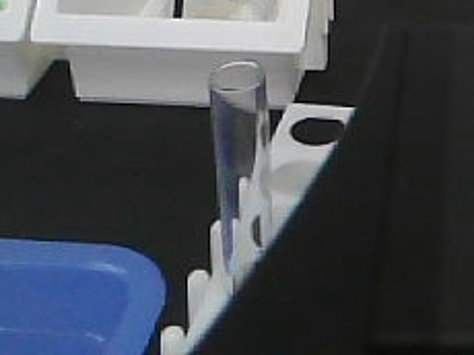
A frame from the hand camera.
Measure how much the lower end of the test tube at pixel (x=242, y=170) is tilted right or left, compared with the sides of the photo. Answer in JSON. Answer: {"direction": "right", "degrees": 2}
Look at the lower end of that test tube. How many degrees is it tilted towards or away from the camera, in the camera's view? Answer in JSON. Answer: {"direction": "away", "degrees": 50}
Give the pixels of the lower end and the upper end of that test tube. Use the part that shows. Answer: (x=246, y=286) and (x=238, y=61)
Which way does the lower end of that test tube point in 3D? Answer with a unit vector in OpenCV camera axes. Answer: x=0.06, y=0.65, z=0.76
